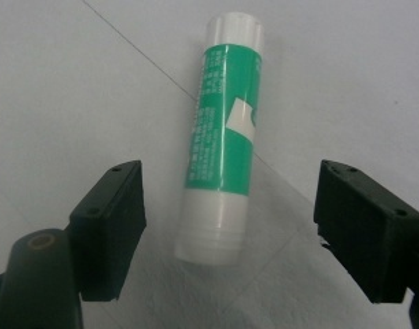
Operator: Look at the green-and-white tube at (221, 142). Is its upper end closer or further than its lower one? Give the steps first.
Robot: Ends: upper (236, 12); lower (206, 264)
Axis, lower to upper (right, down, forward): [0.12, -0.98, 0.15]
Result: Further
